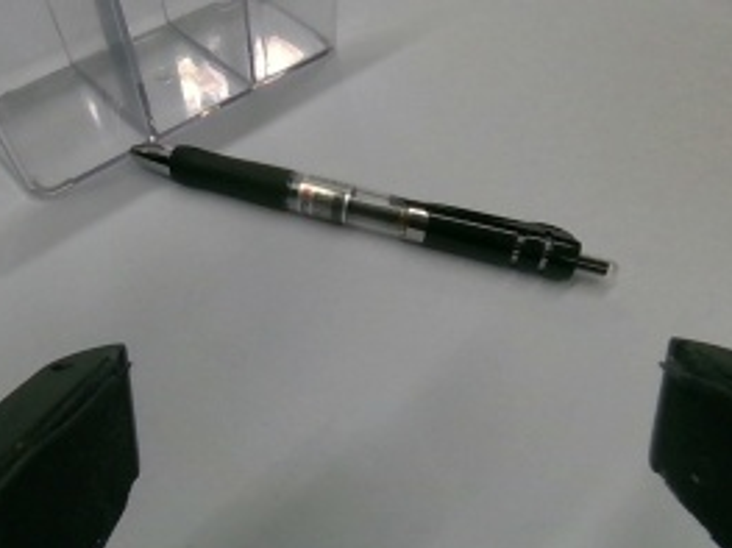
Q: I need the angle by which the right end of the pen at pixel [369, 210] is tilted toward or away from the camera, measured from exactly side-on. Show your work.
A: Ends: right [610, 267]; left [131, 154]
Axis, left to right (right, down, forward): (0.96, 0.24, -0.13)
Result: 10 degrees toward.
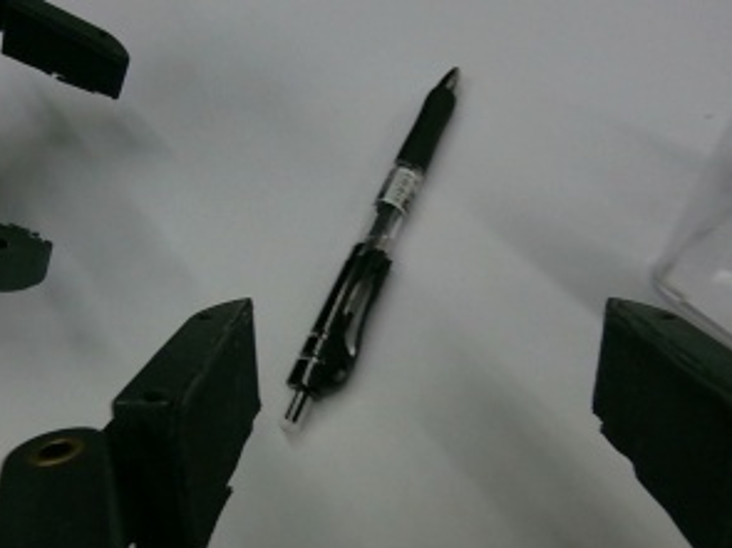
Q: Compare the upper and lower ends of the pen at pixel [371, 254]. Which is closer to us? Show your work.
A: Ends: lower [292, 431]; upper [455, 69]
Axis, upper to lower (right, down, forward): (-0.36, 0.82, -0.44)
Result: Lower.
